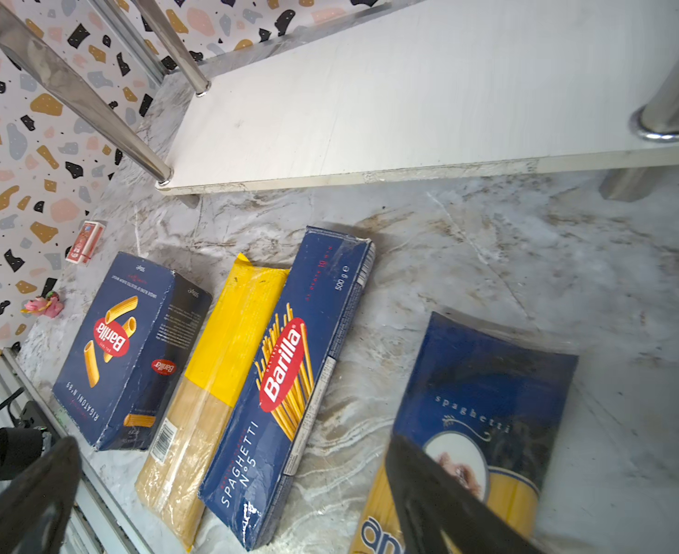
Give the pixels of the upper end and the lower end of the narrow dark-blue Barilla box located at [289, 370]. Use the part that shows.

[340, 230] and [228, 536]

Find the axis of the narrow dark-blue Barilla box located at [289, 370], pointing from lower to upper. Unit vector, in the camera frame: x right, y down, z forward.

[0.33, -0.90, 0.28]

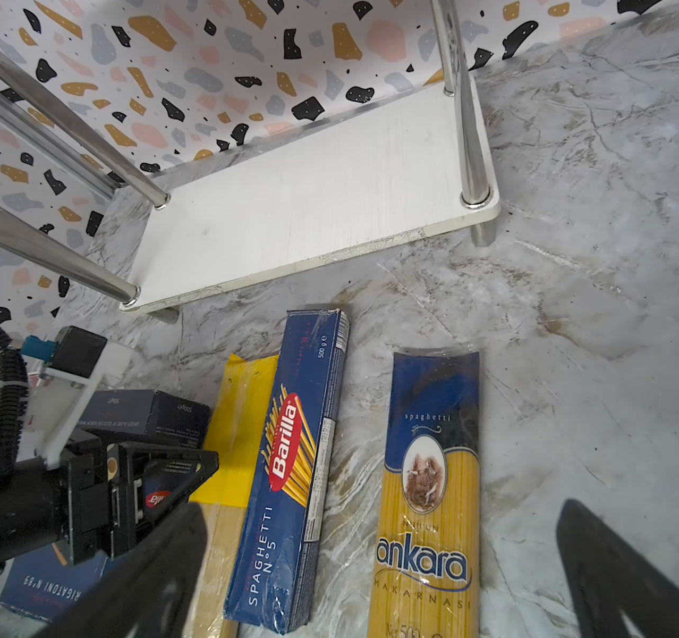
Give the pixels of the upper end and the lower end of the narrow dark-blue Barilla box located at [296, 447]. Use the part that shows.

[317, 305] and [267, 632]

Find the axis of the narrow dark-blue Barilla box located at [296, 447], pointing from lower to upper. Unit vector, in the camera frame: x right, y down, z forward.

[0.12, -0.91, 0.41]

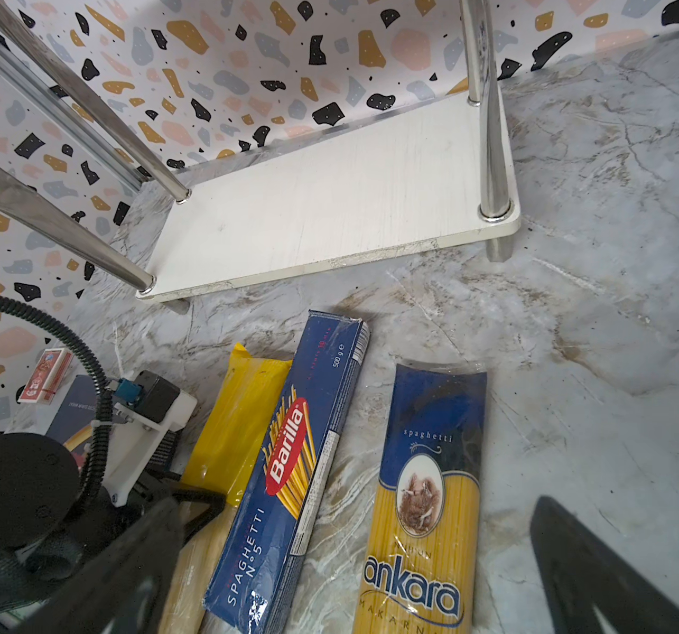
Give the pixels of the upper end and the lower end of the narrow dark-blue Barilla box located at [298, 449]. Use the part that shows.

[341, 312] and [241, 632]

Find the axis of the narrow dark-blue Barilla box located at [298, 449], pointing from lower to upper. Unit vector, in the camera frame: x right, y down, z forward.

[0.29, -0.88, 0.36]

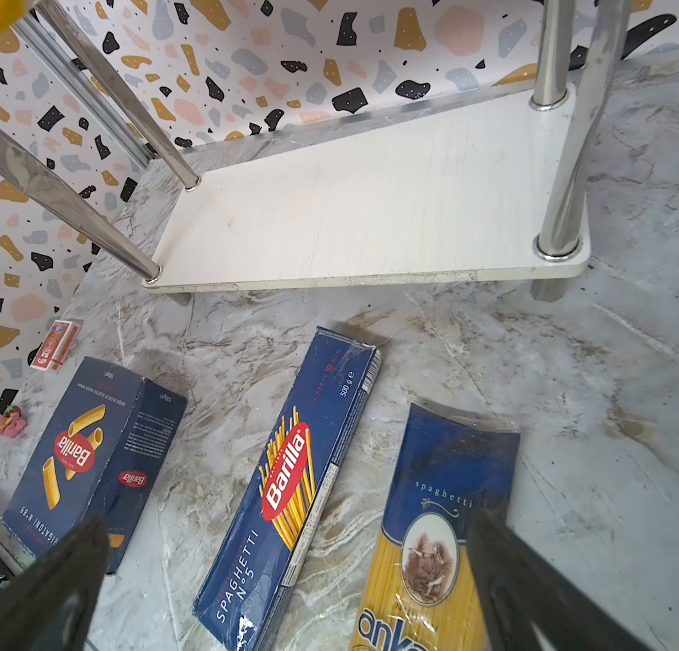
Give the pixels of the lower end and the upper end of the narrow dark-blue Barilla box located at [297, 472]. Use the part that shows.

[224, 646] and [354, 337]

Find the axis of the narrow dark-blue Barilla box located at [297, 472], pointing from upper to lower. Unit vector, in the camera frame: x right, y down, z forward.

[-0.40, 0.86, -0.32]

